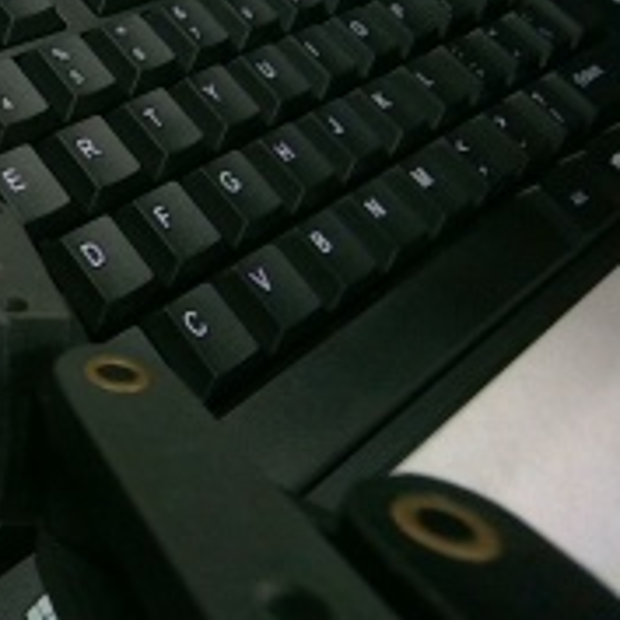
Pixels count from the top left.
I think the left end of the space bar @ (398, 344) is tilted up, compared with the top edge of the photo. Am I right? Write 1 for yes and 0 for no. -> 0
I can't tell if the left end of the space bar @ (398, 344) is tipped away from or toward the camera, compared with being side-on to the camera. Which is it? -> Toward.
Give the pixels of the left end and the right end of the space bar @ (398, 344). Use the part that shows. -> (257, 462) and (560, 208)
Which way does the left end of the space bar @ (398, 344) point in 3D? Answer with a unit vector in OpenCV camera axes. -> x=-0.52, y=0.43, z=-0.74
